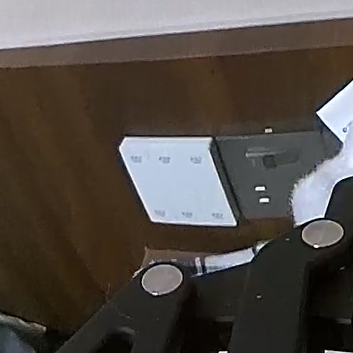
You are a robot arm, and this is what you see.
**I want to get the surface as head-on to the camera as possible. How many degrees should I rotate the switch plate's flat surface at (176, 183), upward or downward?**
Turn it up by 44°.

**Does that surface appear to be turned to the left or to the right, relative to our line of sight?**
Left.

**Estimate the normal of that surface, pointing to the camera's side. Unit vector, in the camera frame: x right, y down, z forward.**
[-0.34, 0.64, -0.69]

